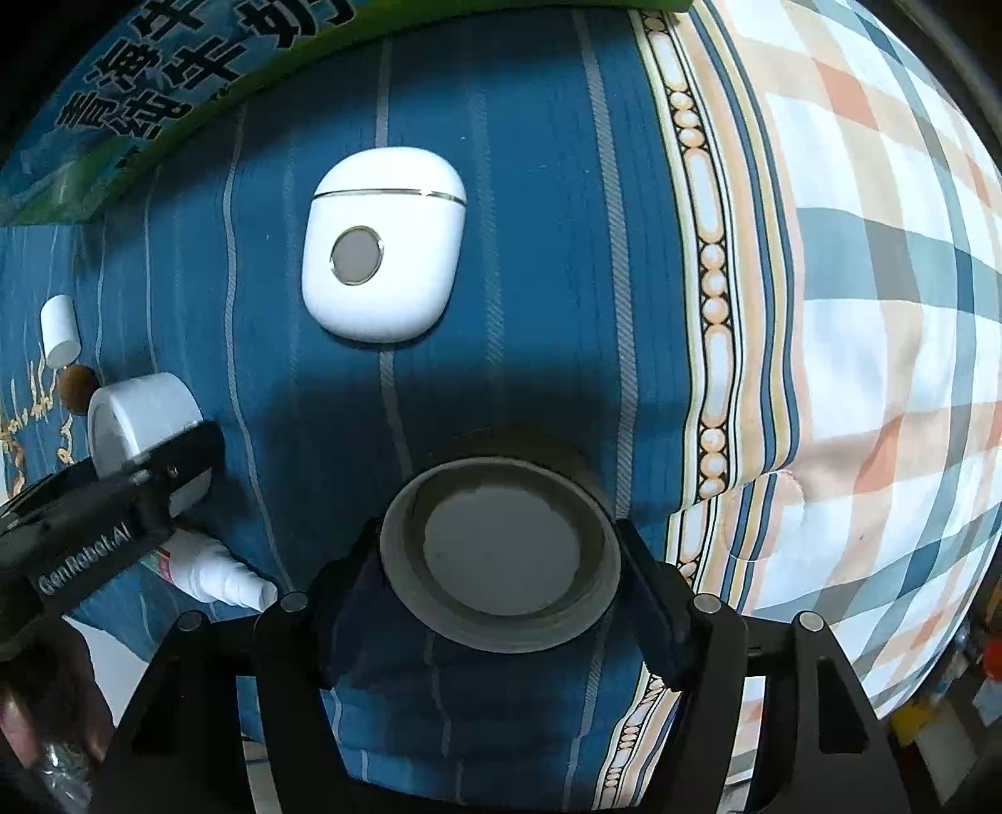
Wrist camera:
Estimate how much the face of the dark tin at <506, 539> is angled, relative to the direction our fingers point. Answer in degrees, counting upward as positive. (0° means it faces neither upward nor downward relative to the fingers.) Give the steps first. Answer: Normal (right, down, forward): x=-0.10, y=0.14, z=-0.99
Fingers: x=-0.01, y=-0.21, z=0.98
Result: 5
